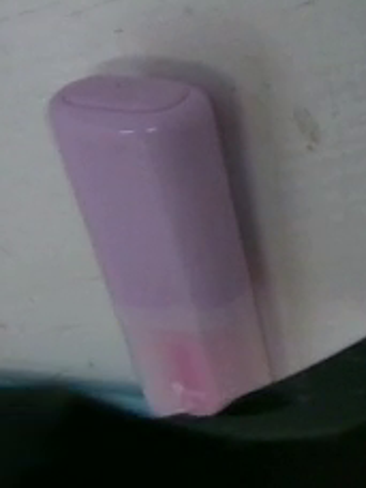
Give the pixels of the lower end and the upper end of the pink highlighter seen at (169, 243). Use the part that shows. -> (215, 411) and (123, 72)
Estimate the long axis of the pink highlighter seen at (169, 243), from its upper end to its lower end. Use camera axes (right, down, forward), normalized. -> [0.19, 0.78, 0.60]
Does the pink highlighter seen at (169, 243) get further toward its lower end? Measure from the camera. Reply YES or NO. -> YES
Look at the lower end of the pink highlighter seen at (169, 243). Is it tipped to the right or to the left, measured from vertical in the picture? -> to the right
